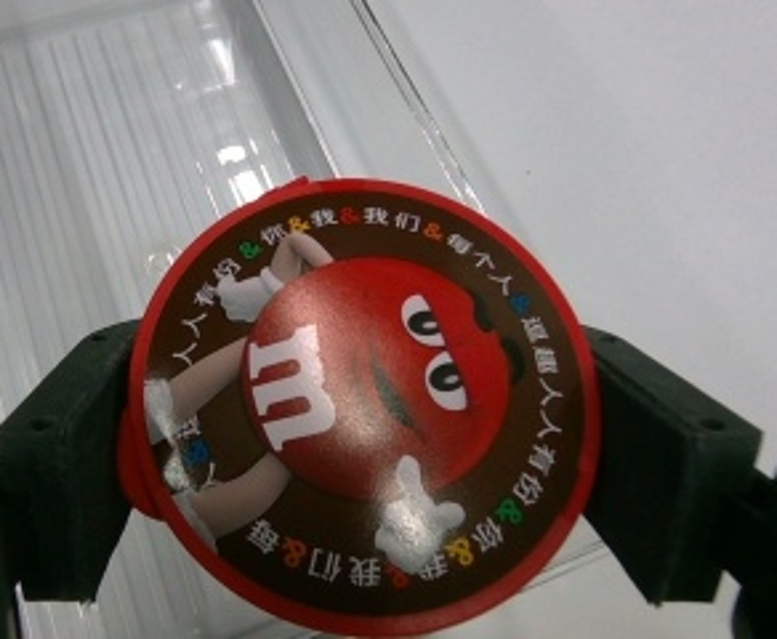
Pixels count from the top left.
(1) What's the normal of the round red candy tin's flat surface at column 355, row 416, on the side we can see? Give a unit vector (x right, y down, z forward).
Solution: x=0.16, y=-0.28, z=-0.95
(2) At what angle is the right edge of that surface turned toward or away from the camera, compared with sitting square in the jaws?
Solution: 0 degrees.
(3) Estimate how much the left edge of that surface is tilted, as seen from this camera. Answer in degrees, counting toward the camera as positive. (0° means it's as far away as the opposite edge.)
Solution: 6
